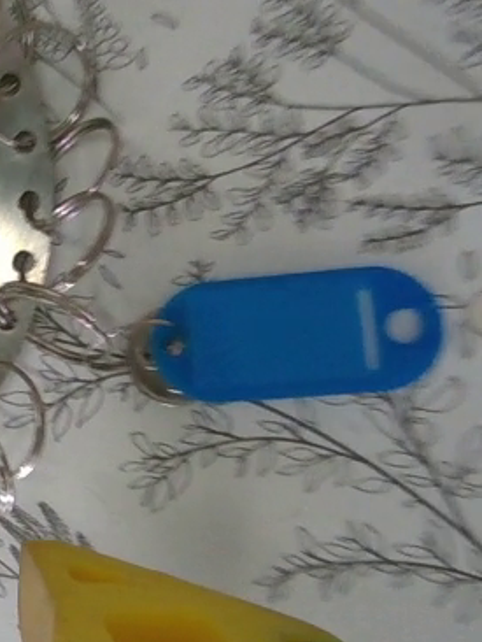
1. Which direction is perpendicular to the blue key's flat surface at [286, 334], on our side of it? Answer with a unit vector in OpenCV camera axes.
[0.22, -0.08, -0.97]
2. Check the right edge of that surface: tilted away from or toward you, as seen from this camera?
away
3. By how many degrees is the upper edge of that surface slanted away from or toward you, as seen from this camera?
away by 4 degrees
